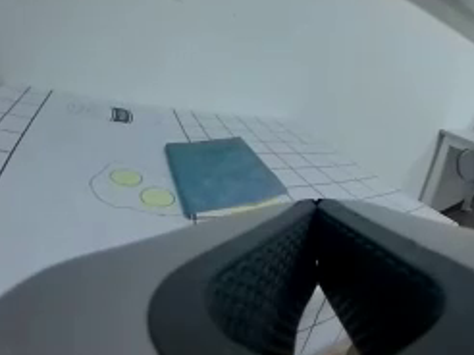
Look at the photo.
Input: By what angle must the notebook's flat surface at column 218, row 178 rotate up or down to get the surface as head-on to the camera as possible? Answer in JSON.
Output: {"turn": "down", "degrees": 56}
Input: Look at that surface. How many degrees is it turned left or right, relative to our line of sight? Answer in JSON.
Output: {"direction": "right", "degrees": 5}
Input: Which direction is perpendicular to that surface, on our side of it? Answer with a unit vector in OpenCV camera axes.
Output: (0.07, -0.83, -0.55)
